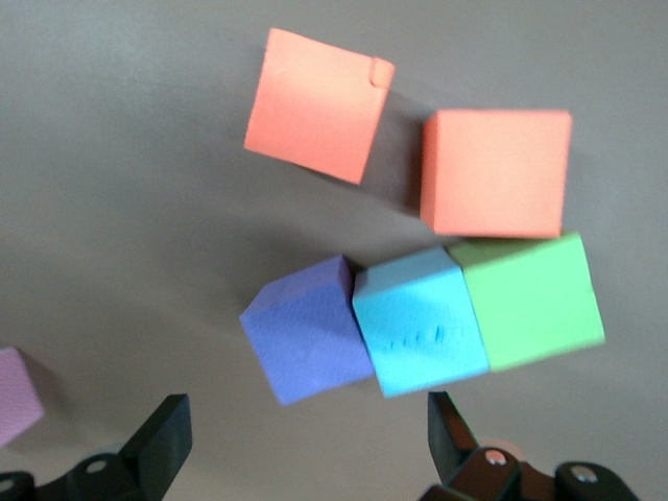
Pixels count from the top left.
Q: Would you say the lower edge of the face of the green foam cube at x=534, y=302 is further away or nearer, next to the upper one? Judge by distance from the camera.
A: further away
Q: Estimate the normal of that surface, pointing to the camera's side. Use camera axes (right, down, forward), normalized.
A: (-0.13, 0.23, -0.96)
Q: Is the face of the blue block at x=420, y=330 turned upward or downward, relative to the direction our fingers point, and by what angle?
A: downward by 5 degrees
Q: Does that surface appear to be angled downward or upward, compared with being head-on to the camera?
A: downward
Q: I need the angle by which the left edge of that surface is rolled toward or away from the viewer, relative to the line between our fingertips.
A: away from the viewer by 8 degrees
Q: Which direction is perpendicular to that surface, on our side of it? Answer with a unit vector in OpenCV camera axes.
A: (-0.14, 0.21, -0.97)
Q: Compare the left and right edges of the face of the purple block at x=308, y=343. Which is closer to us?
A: the right edge
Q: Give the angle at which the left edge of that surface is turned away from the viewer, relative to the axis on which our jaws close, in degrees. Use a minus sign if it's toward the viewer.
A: 7
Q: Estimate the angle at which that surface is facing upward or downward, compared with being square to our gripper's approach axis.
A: downward by 5 degrees
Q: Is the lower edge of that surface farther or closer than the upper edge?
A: farther
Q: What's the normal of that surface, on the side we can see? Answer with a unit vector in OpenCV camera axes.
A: (-0.11, 0.20, -0.97)
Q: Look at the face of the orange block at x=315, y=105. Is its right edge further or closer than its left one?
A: closer
